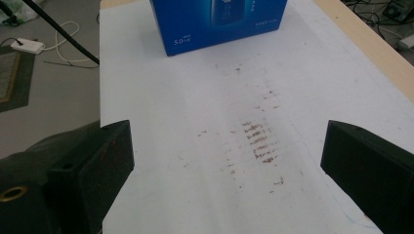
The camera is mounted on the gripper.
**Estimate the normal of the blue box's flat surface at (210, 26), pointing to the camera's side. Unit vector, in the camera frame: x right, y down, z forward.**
(0.29, 0.82, -0.49)

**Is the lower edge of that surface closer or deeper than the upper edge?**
deeper

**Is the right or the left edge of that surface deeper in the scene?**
the right edge

